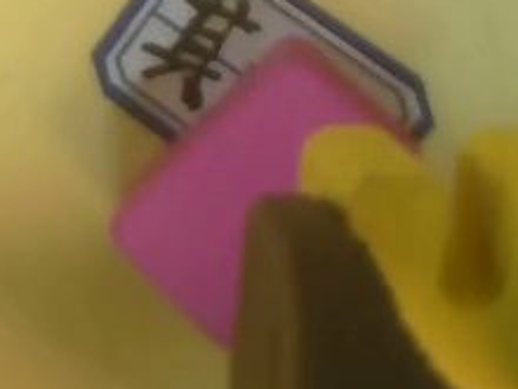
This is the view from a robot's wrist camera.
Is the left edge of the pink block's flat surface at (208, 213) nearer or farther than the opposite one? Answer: farther
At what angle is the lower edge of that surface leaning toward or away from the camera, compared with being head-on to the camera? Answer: away by 14°
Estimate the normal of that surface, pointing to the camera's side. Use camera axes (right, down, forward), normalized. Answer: [-0.14, 0.22, -0.97]
